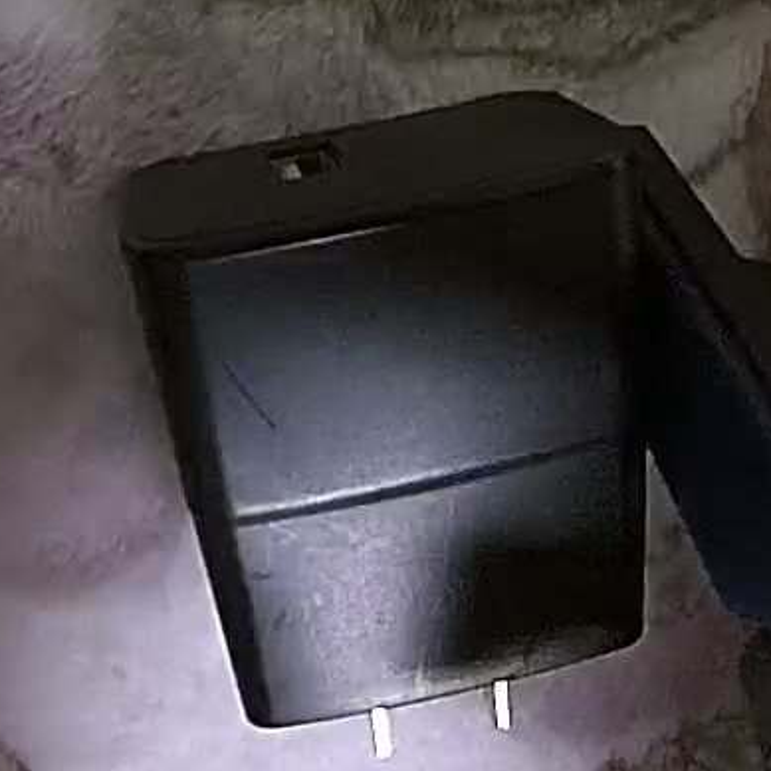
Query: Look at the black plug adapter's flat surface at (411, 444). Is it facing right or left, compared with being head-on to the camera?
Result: Right
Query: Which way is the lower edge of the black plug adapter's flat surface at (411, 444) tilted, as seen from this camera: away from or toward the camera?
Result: Away
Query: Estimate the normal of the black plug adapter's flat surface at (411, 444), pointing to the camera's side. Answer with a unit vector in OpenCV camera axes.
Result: x=0.16, y=0.47, z=-0.87
